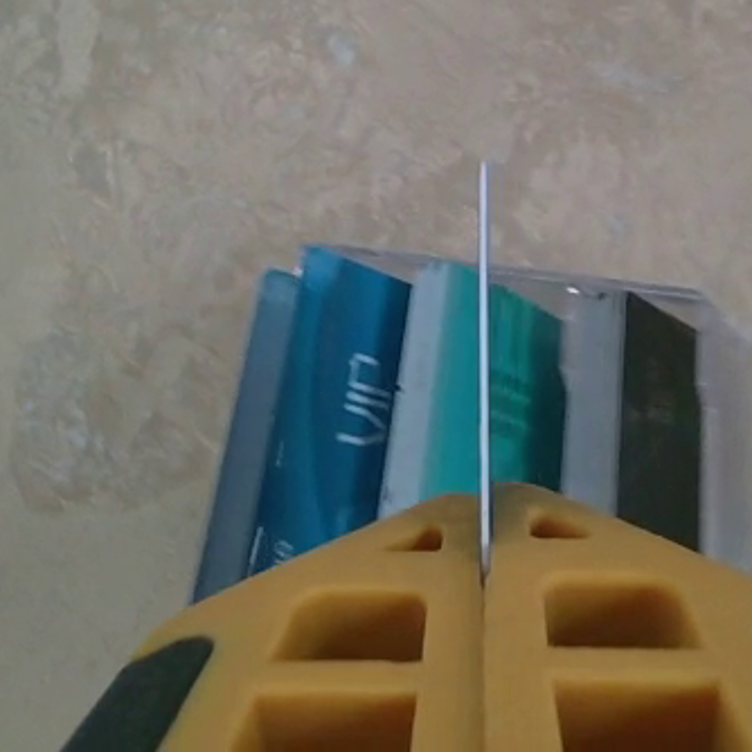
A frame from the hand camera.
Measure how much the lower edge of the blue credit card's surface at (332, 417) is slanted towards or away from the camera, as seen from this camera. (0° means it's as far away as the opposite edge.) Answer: Towards the camera by 8°
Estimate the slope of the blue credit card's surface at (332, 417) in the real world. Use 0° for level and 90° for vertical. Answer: 27°
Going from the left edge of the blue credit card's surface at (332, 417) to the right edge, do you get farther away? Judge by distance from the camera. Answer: Yes
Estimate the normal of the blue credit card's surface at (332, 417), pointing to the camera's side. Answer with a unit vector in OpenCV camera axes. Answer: (0.24, -0.19, -0.95)
